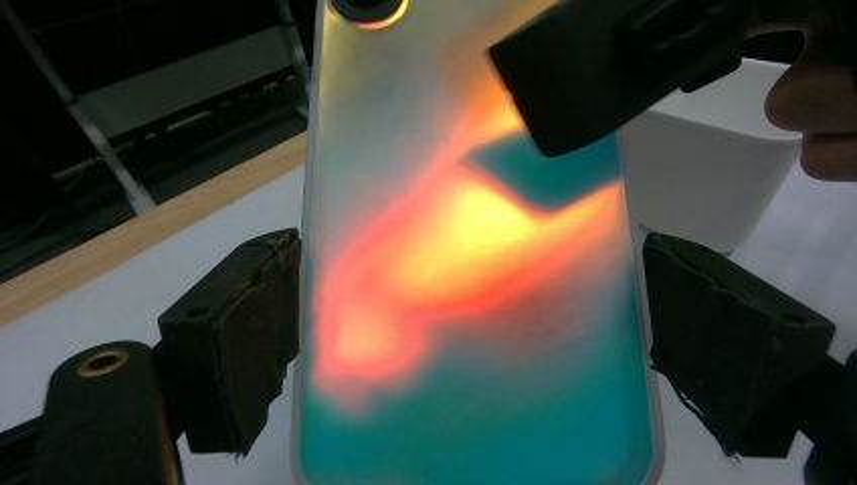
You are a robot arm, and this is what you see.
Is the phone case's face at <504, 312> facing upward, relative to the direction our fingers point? yes
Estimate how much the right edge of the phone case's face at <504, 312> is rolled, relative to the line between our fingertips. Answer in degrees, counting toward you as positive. 3
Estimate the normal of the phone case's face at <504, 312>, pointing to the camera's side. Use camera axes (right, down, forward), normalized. (-0.04, -0.19, -0.98)
